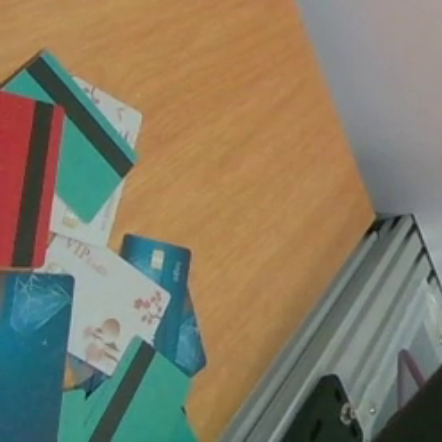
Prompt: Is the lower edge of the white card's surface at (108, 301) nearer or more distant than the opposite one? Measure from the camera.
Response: nearer

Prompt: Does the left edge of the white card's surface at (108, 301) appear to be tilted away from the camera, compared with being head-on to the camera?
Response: nope

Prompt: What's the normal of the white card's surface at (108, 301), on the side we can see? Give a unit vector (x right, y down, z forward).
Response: [0.77, -0.15, -0.62]

